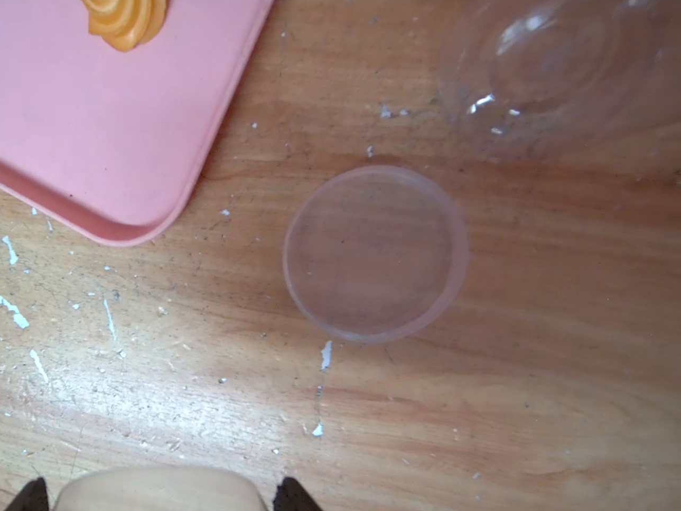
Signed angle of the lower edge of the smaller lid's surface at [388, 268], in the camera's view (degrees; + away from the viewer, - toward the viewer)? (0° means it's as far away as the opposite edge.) 7
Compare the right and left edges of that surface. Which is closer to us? the left edge
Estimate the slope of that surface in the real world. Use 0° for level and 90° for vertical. 5 degrees
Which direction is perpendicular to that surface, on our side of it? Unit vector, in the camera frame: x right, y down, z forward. (0.26, 0.08, -0.96)
